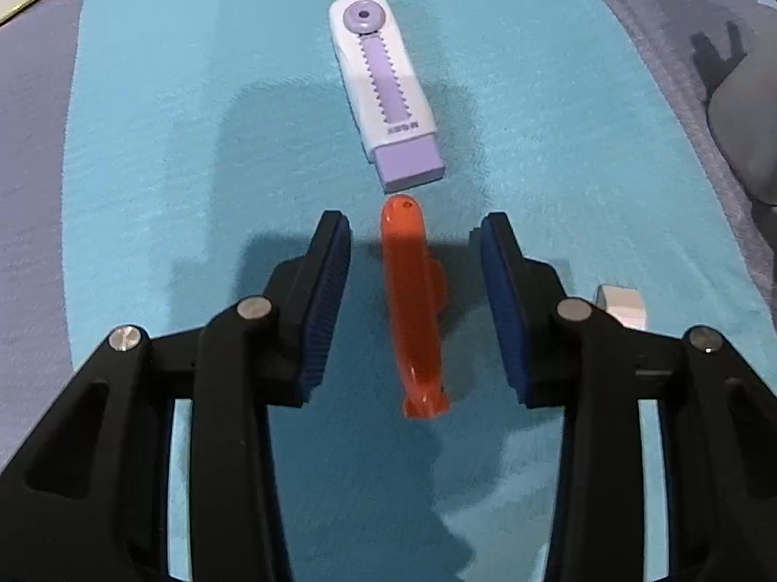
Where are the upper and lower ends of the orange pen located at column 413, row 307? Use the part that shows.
column 401, row 194 and column 427, row 418
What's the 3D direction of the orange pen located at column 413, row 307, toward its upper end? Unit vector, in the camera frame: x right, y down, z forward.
[-0.09, -0.99, 0.08]
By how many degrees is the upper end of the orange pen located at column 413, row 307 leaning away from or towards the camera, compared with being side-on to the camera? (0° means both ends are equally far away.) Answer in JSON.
{"direction": "away", "degrees": 3}
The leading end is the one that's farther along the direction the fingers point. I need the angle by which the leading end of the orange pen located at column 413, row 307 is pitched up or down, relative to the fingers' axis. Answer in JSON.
{"direction": "up", "degrees": 47}
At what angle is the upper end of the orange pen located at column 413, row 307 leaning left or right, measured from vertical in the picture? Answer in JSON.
{"direction": "left", "degrees": 7}
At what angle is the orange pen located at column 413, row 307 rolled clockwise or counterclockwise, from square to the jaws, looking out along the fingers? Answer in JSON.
{"direction": "counterclockwise", "degrees": 9}
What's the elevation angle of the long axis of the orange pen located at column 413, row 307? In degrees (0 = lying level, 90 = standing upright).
2 degrees
